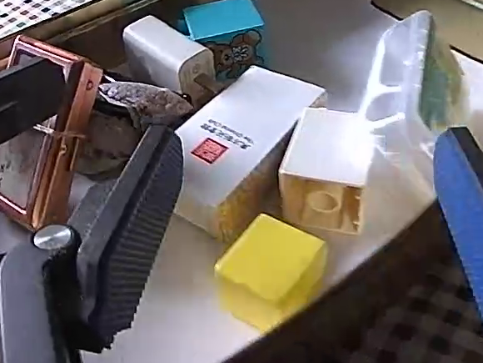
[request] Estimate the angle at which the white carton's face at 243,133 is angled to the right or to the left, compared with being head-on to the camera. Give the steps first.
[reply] Normal (right, down, forward): (-0.11, -0.65, -0.75)
Result: 9 degrees to the left.
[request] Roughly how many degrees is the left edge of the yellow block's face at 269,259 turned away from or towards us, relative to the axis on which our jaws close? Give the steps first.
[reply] Normal (right, down, forward): (-0.08, -0.63, -0.77)
Line between the fingertips: (0.99, 0.02, -0.12)
Result: 0 degrees.
